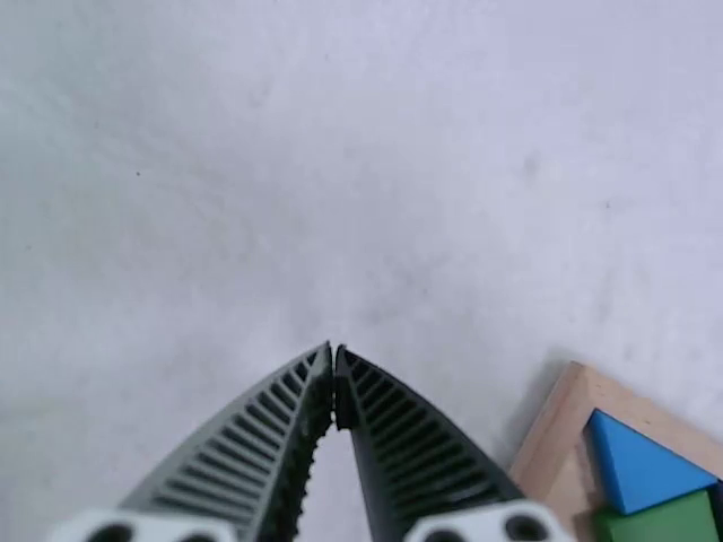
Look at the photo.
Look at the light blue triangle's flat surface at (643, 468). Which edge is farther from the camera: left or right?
the right edge
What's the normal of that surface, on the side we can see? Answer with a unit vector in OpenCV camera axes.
[0.15, -0.05, -0.99]
